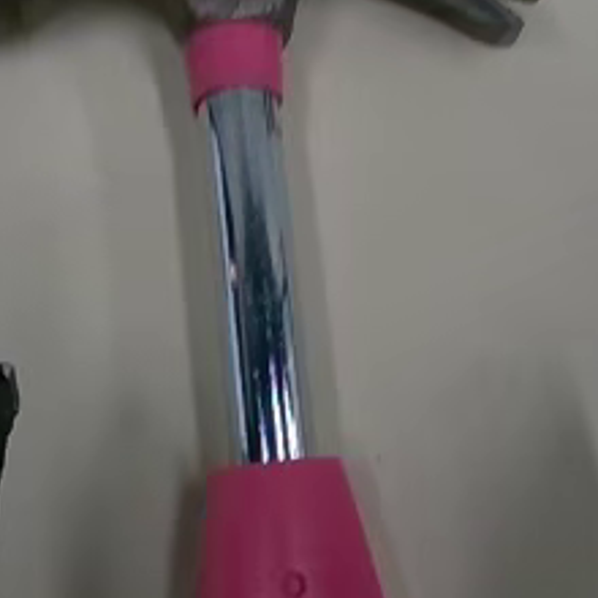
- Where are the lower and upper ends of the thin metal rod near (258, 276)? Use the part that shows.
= (272, 461) and (243, 90)
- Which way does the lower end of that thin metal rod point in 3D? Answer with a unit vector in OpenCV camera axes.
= [0.08, 0.97, -0.22]
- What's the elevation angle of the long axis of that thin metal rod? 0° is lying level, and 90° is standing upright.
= 3 deg.
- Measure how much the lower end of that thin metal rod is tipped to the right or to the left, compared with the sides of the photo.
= Right by 4 deg.
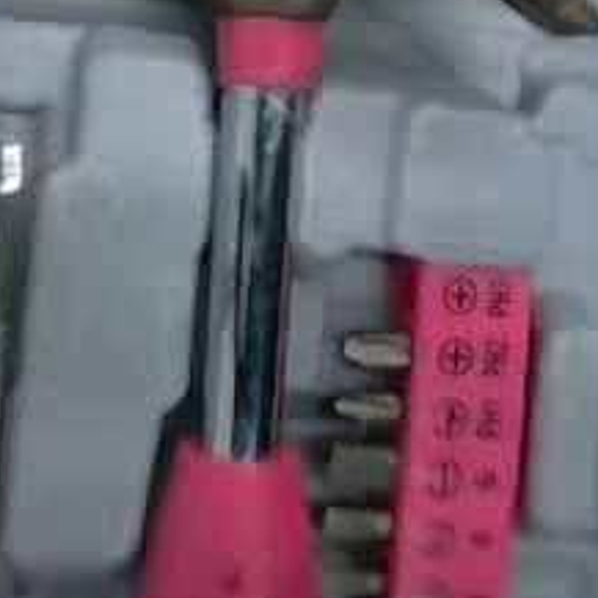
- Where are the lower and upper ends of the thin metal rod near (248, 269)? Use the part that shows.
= (235, 457) and (260, 89)
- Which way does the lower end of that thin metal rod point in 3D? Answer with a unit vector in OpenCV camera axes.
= [-0.07, 0.99, 0.08]
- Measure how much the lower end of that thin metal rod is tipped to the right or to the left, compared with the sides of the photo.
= Left by 4 deg.
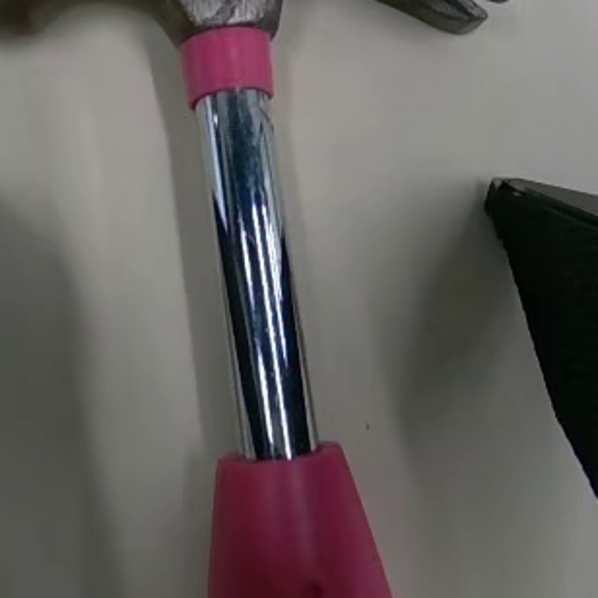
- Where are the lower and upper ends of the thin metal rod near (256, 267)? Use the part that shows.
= (284, 458) and (231, 90)
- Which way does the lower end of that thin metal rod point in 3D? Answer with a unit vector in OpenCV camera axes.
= [0.15, 0.98, -0.16]
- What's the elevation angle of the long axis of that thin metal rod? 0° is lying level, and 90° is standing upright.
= 7 deg.
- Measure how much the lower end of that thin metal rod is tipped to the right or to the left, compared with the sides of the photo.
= Right by 8 deg.
